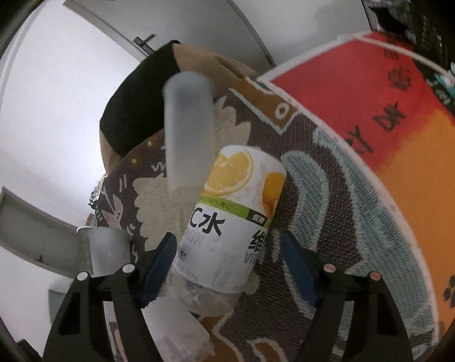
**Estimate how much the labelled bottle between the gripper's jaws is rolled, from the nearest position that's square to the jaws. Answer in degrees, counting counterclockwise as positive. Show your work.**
Ends: upper <256, 148>; lower <193, 312>
Axis, lower to upper (right, down, forward): [0.35, -0.91, 0.22]
Fingers: [0.00, -0.22, 0.98]
Result: -23

